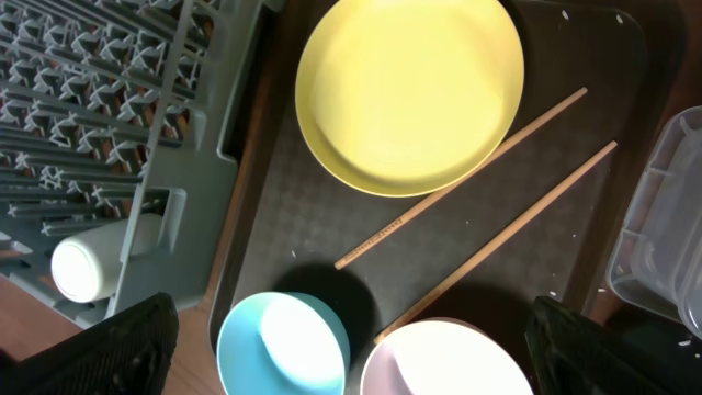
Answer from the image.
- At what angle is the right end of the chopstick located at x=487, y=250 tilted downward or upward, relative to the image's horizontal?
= 40° upward
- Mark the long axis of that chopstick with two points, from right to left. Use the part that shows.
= x=615, y=142 and x=375, y=343
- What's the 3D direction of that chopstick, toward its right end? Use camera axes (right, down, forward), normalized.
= (0.69, -0.68, -0.22)
